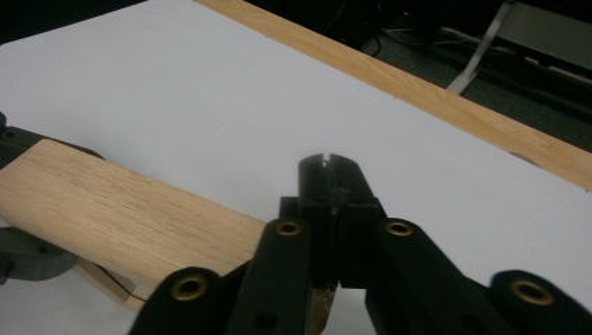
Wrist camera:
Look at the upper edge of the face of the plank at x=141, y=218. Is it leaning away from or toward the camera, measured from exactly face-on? Away.
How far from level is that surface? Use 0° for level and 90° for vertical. 3°.
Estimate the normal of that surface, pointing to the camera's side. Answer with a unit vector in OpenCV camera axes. (0.10, -0.60, -0.79)
